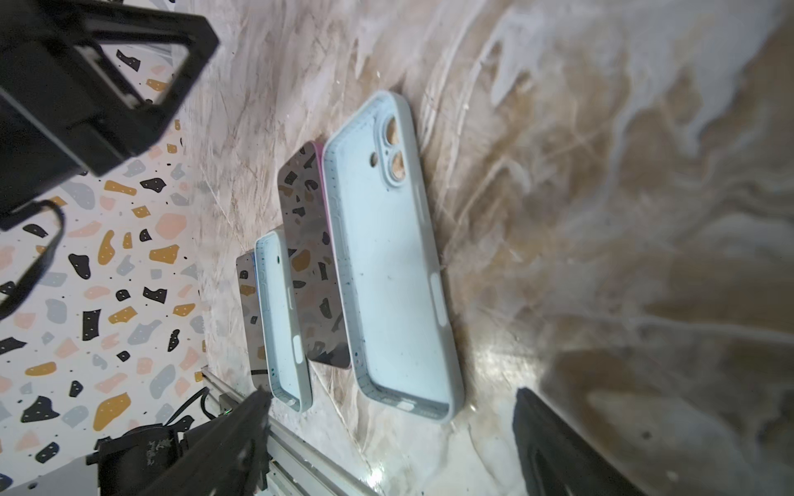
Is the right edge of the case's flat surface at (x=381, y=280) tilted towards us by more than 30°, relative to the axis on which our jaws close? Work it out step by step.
Normal (right, down, forward): (-0.72, 0.09, -0.69)
Line between the fingertips: (1.00, 0.00, 0.03)
Result: Yes
